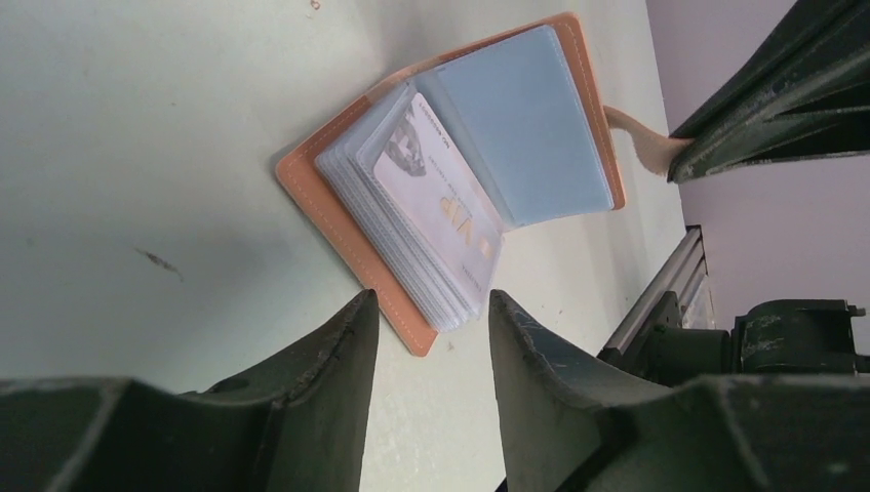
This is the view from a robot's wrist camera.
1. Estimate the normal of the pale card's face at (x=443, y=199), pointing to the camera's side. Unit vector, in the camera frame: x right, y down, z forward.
x=0.80, y=-0.14, z=-0.58
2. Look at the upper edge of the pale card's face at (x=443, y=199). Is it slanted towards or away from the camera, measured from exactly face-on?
away from the camera
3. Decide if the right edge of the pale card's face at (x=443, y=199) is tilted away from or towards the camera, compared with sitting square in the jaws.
away from the camera
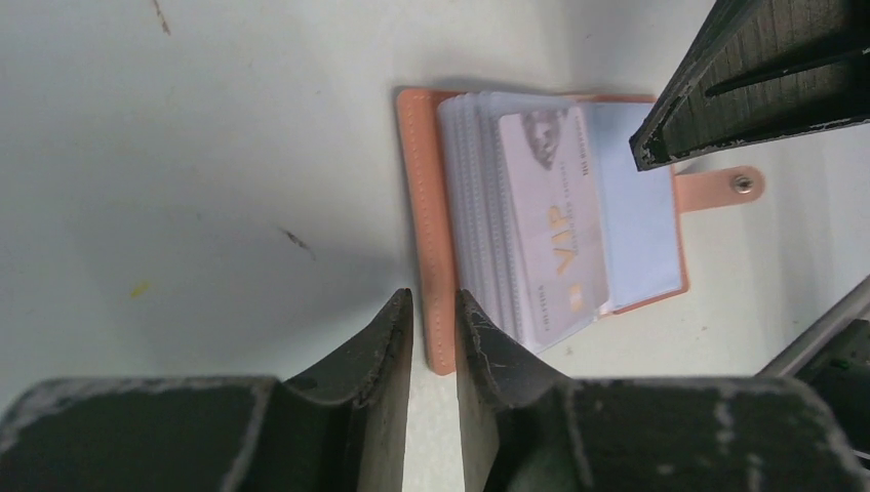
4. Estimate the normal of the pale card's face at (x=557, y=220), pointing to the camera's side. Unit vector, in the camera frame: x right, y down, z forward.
x=0.61, y=-0.01, z=-0.79
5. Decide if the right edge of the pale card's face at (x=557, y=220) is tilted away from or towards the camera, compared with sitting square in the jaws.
away from the camera
